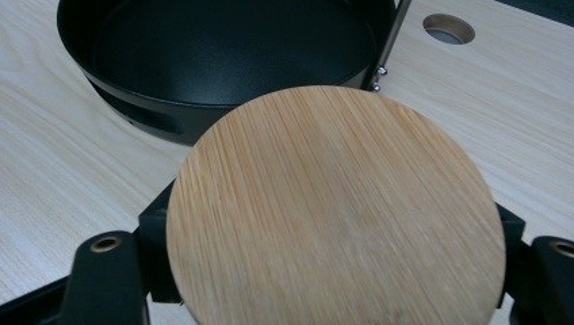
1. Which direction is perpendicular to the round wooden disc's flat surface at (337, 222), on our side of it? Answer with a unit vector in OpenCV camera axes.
(0.00, -0.52, -0.85)
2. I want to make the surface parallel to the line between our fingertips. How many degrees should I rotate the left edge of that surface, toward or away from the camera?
0°
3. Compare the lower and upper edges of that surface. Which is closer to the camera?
lower
